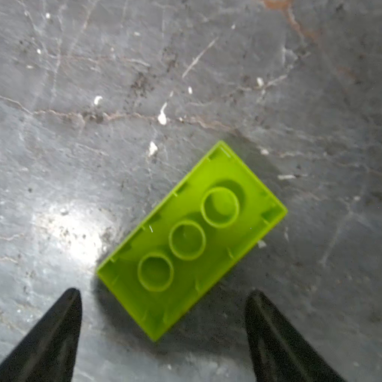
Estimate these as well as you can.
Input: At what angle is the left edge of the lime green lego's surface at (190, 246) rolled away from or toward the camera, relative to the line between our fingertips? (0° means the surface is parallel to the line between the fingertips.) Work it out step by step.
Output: Normal (right, down, forward): (-0.01, 0.13, -0.99)
Line between the fingertips: (0.99, -0.01, 0.11)
Result: 7° away
